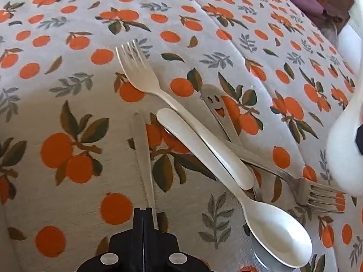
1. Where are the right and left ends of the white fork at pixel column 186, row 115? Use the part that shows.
column 252, row 187 and column 113, row 50
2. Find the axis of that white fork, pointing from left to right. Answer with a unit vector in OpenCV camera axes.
x=0.66, y=0.69, z=-0.29
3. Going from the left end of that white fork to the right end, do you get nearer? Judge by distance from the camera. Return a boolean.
true
